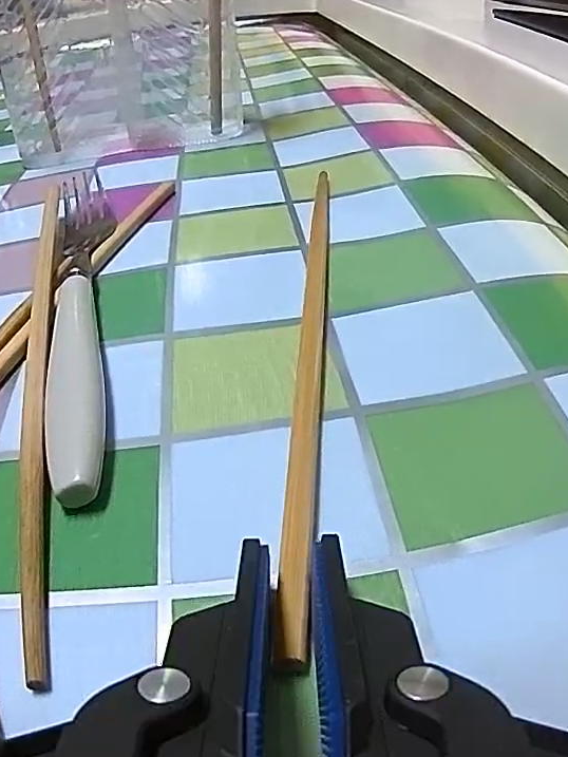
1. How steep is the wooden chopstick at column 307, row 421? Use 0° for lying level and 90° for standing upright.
0 degrees
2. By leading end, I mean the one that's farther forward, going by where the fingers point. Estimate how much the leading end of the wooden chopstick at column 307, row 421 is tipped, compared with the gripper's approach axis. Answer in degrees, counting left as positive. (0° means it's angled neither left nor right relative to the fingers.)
-5
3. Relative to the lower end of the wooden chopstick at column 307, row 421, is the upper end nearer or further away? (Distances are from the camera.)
Further away
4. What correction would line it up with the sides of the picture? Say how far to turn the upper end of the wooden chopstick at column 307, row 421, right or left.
Turn it 4 degrees left
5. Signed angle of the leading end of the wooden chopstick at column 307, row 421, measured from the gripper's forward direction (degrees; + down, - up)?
-26
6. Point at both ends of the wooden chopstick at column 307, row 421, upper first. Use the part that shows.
column 323, row 172 and column 287, row 669
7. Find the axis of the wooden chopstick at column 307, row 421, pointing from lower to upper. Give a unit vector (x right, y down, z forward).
(0.07, -0.62, 0.78)
